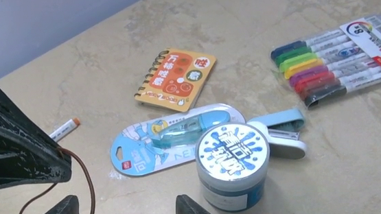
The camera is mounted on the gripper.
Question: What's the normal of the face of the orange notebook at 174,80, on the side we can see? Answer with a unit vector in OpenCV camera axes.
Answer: x=-0.09, y=-0.64, z=-0.76

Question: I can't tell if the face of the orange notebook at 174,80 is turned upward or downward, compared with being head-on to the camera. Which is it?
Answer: Up.

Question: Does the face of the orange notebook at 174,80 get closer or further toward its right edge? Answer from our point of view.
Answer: Closer.

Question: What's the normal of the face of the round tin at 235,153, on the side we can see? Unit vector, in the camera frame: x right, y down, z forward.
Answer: x=-0.14, y=-0.65, z=-0.75

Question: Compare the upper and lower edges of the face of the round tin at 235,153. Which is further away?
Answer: Upper.

